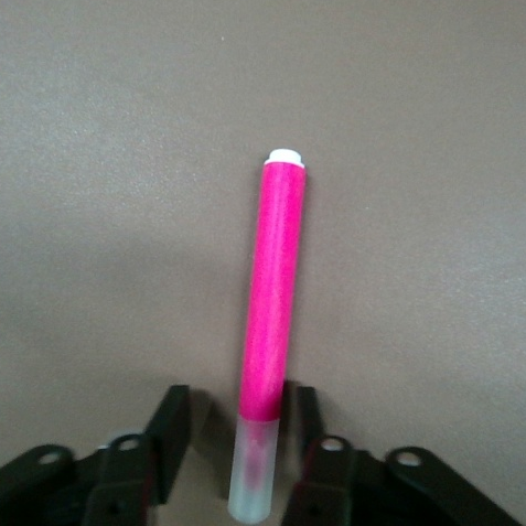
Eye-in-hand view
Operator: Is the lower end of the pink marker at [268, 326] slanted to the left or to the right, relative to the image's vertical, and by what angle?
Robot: 6 deg left
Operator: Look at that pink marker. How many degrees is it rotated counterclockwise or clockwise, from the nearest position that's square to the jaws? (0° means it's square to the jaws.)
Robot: 8 deg CW
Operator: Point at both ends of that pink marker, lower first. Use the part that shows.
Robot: [246, 523] and [288, 149]
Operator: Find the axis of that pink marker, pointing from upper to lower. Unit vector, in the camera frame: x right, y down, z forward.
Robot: [-0.11, 0.99, -0.02]
